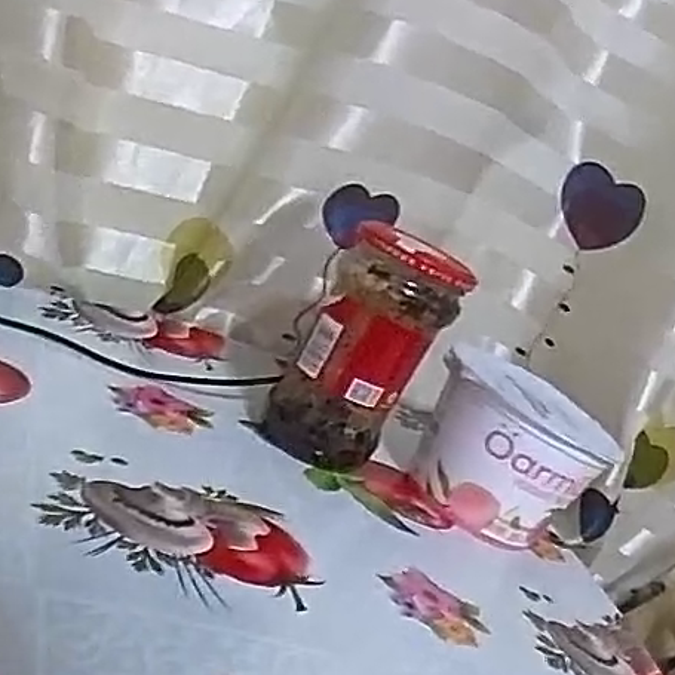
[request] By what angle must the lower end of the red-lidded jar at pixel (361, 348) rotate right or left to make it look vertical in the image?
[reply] turn it right by 29°
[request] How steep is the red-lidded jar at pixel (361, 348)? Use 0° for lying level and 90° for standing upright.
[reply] 90°
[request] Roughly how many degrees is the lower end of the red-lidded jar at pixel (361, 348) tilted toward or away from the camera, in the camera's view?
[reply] away from the camera by 14°
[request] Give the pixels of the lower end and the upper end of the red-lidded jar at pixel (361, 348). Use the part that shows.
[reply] (301, 459) and (423, 239)
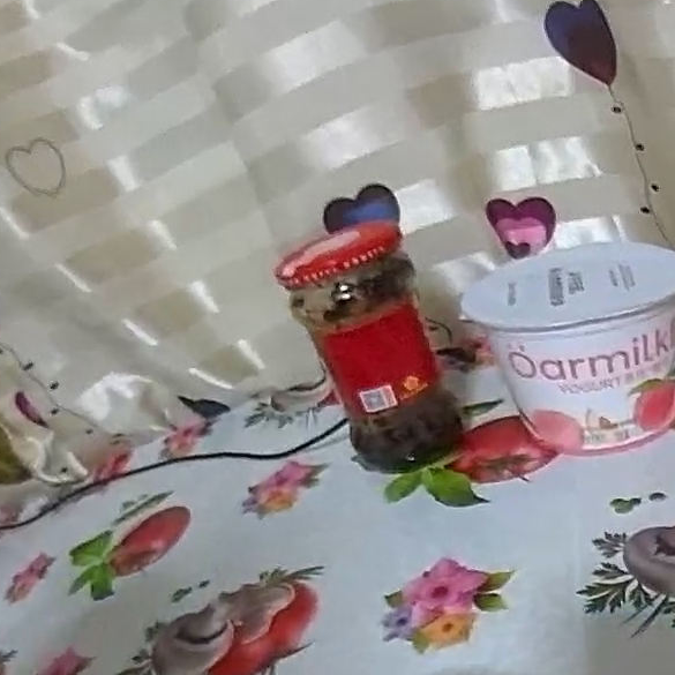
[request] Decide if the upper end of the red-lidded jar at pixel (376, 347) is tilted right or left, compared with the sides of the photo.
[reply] left
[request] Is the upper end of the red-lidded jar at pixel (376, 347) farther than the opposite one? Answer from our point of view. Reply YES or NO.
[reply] NO
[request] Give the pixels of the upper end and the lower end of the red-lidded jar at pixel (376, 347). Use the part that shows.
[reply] (334, 231) and (418, 465)
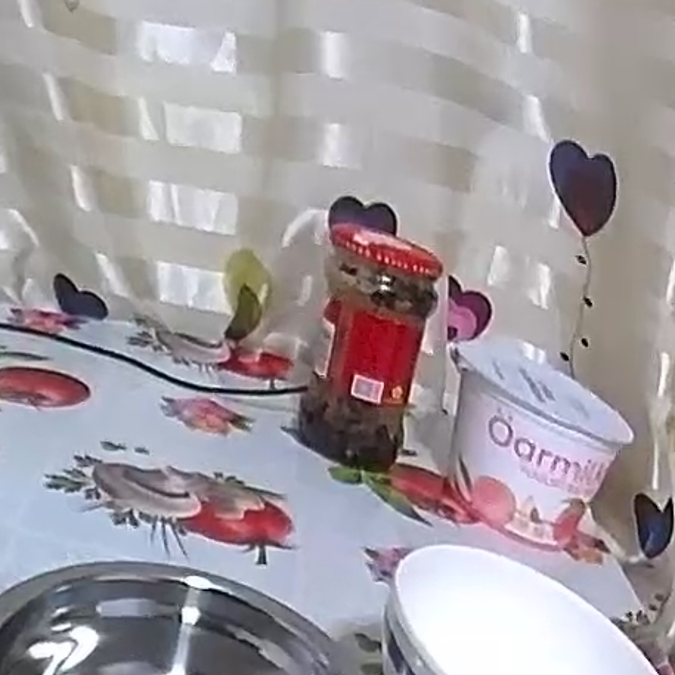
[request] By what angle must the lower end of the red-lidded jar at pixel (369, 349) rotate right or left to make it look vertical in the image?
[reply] turn it right by 13°
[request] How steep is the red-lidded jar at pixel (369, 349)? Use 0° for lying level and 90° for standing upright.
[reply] 89°
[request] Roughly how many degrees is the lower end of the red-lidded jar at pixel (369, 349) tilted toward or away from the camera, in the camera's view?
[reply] away from the camera by 15°
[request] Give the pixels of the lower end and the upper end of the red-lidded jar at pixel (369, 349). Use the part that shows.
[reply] (341, 464) and (392, 235)
